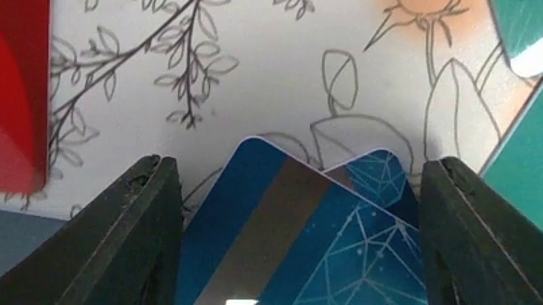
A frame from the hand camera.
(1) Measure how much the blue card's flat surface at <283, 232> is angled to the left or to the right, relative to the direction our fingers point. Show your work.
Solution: Normal (right, down, forward): (-0.08, 0.31, -0.95)
Fingers: (0.04, -0.66, 0.75)
Result: To the left by 1 degree
